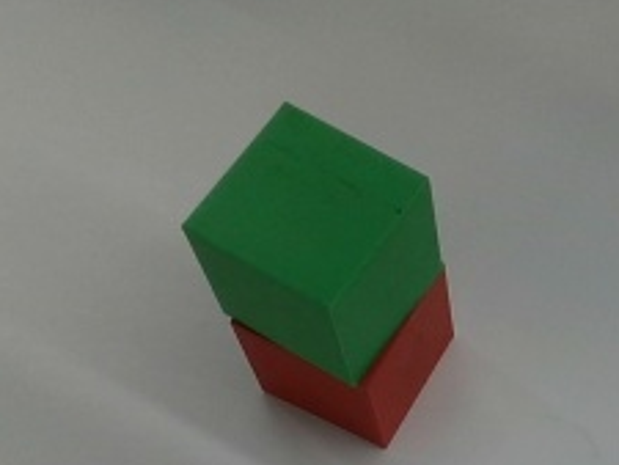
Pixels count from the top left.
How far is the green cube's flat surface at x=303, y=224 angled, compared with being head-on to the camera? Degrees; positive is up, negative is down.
28

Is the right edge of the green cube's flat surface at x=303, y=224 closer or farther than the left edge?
Closer

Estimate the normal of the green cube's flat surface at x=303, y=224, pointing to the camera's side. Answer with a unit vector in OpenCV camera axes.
(-0.14, -0.46, -0.87)

